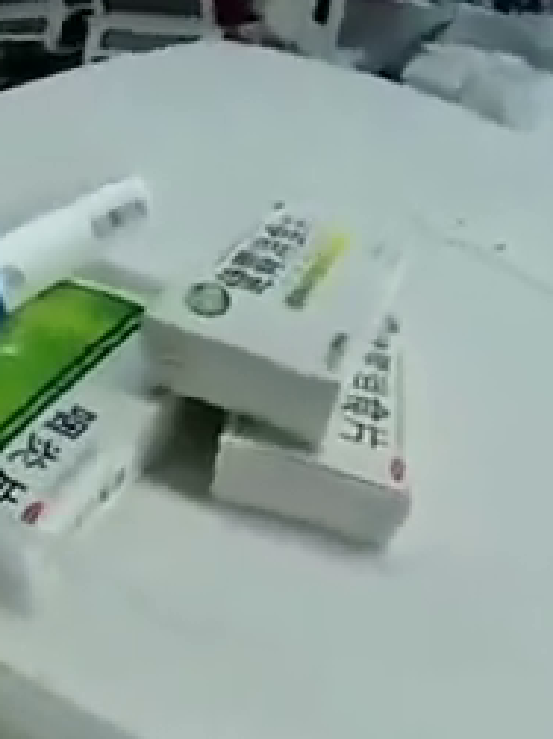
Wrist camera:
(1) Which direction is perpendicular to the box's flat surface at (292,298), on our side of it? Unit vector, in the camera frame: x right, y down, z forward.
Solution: (0.18, -0.76, -0.62)
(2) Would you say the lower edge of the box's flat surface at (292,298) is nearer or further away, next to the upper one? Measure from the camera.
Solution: nearer
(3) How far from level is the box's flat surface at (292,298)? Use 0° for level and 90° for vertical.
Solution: 1°
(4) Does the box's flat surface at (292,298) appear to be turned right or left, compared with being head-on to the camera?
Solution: right
